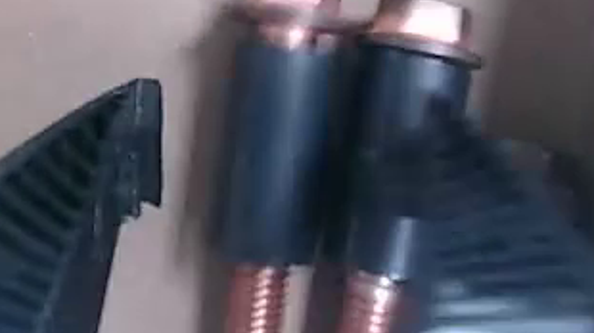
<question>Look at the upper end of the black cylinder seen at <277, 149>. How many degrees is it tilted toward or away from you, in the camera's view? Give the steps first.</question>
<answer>Ends: upper <283, 38>; lower <270, 266>
Axis, lower to upper (right, down, forward): (0.07, -1.00, -0.06)
Result: Toward me by 3 degrees</answer>
